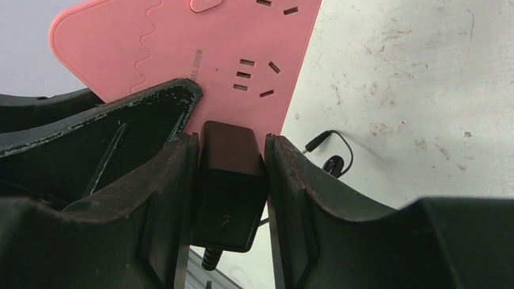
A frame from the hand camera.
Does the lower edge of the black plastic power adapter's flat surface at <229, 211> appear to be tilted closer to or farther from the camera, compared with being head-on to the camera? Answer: farther from the camera
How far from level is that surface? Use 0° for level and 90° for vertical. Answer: 65°
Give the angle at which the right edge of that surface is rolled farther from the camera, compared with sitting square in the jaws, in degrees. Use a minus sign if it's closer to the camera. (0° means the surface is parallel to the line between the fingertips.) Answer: 5
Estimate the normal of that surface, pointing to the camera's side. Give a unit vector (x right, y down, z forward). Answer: x=0.14, y=0.41, z=-0.90
